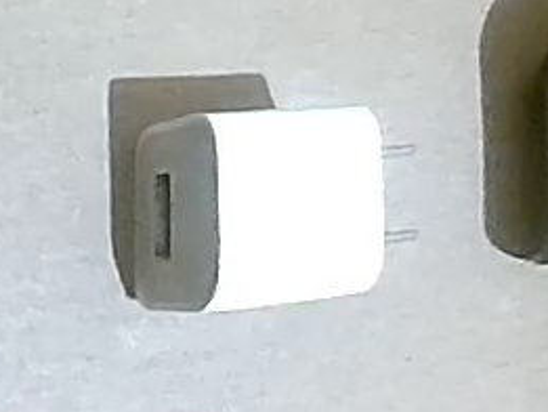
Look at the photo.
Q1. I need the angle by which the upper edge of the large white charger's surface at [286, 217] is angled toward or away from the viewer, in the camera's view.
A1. 2 deg away.

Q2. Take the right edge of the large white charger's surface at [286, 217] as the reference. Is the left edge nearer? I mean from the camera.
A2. Yes.

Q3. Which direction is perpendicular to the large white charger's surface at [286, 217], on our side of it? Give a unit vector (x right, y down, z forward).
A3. x=0.55, y=-0.03, z=-0.84

